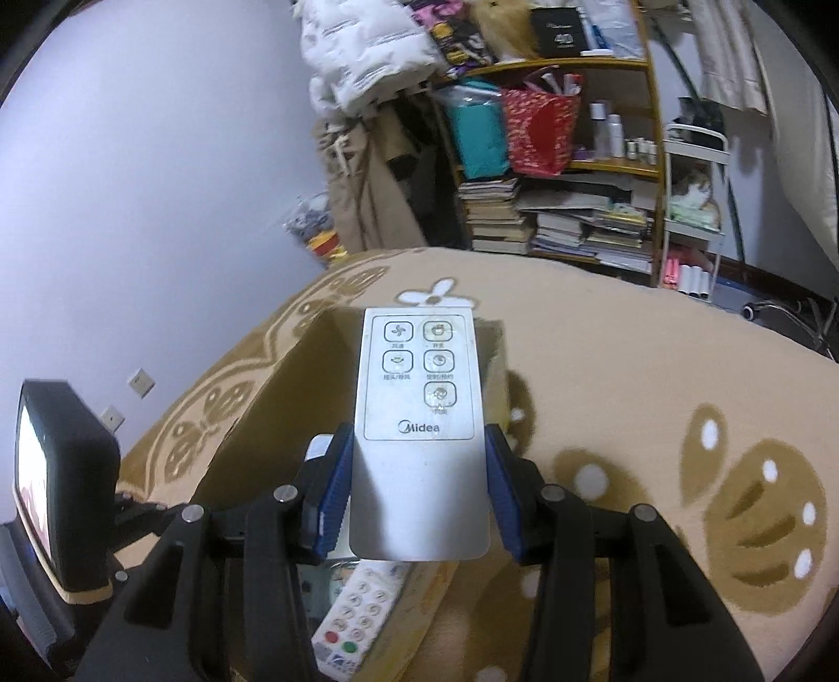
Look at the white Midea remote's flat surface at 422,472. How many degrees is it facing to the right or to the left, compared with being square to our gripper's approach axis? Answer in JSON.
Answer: {"direction": "left", "degrees": 5}
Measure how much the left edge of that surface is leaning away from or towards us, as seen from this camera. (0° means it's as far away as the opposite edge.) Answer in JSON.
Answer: {"direction": "away", "degrees": 3}
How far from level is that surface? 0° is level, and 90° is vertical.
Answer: 22 degrees
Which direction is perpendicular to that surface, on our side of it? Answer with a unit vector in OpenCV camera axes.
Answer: x=-0.06, y=-0.50, z=-0.87
